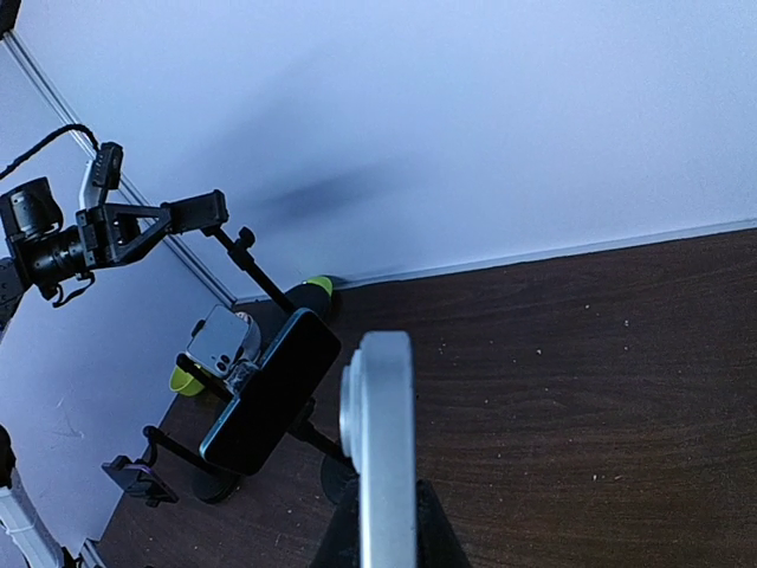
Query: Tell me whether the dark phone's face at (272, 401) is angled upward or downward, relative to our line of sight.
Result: downward
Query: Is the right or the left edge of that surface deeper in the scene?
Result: the right edge
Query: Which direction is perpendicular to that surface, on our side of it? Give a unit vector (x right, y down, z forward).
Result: [0.77, 0.29, -0.57]
